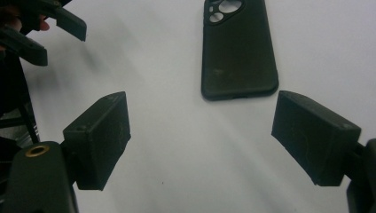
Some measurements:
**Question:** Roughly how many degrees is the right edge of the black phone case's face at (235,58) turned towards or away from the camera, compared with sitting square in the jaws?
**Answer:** 16 degrees towards.

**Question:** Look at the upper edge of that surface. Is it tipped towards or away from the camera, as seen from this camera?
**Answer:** Away.

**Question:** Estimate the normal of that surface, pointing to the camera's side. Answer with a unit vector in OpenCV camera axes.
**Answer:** (-0.27, -0.42, -0.86)

